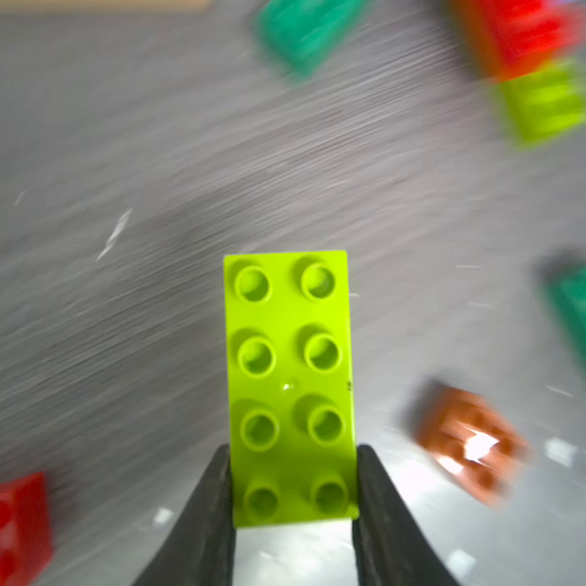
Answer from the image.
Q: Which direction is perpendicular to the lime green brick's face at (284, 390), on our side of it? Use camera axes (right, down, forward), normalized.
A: (0.05, -0.01, -1.00)
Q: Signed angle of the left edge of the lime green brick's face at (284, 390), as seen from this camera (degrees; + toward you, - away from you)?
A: 1
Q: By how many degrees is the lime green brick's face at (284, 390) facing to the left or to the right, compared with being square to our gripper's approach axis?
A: To the right by 3°
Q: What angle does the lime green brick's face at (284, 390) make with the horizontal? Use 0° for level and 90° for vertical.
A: 10°
